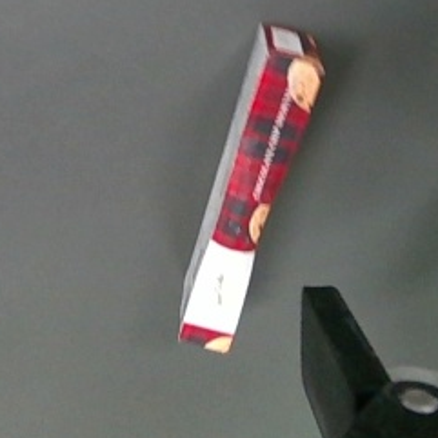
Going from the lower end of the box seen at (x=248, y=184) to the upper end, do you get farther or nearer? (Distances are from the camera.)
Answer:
Nearer.
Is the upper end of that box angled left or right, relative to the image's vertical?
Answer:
Right.
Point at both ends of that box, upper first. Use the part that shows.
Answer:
(x=299, y=30) and (x=193, y=344)
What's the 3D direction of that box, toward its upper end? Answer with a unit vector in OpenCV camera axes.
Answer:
x=0.29, y=-0.85, z=-0.43
